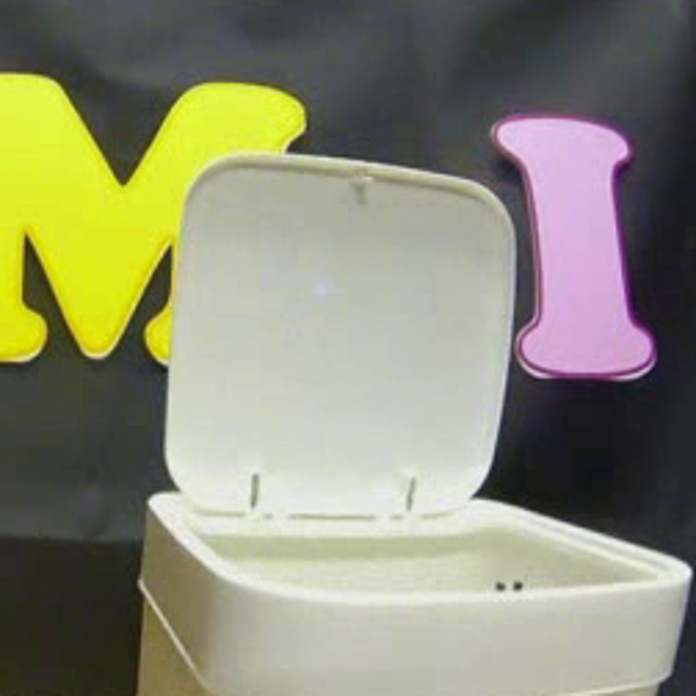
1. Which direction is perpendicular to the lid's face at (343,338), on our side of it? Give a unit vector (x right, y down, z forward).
(0.37, 0.06, -0.93)
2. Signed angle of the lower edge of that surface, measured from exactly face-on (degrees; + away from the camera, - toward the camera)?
3
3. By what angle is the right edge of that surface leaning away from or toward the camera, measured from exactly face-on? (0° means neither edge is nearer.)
away by 22 degrees
